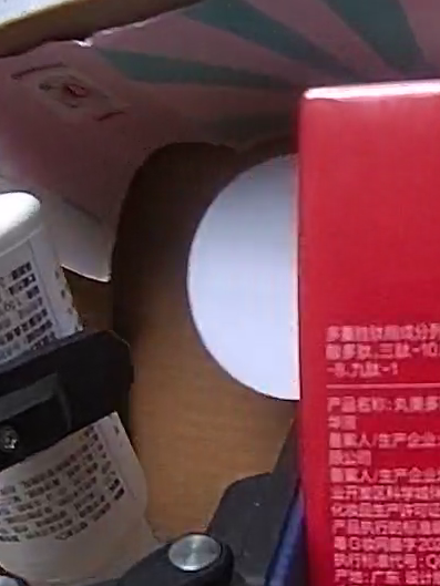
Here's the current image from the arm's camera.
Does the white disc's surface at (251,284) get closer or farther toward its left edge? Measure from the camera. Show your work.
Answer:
Normal (right, down, forward): (-0.55, -0.07, -0.83)
Result: farther
